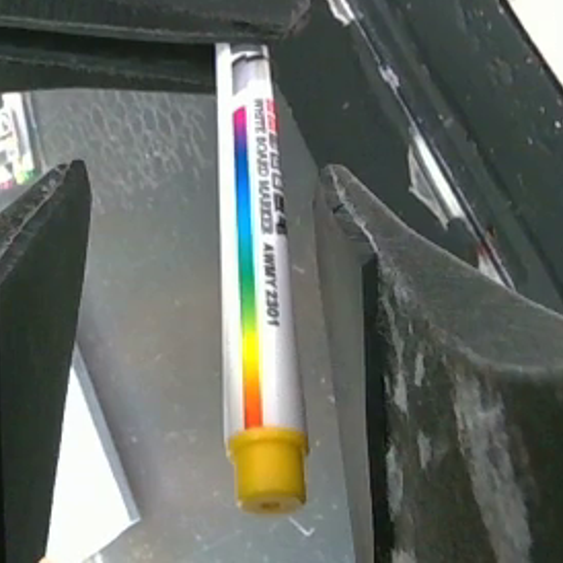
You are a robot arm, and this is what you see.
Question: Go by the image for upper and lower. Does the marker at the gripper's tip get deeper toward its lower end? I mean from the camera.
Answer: No.

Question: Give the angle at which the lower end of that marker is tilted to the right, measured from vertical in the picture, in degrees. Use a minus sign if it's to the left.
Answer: 3

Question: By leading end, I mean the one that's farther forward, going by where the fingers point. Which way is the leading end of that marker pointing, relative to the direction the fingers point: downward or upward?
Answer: Down.

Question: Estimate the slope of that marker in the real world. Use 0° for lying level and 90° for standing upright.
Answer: 30 deg.

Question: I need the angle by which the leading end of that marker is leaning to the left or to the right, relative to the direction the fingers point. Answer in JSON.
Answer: {"direction": "left", "degrees": 1}

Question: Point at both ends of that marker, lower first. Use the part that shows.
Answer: (x=270, y=513) and (x=243, y=44)

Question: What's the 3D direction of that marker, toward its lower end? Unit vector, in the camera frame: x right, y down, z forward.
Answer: (0.07, 0.83, -0.56)

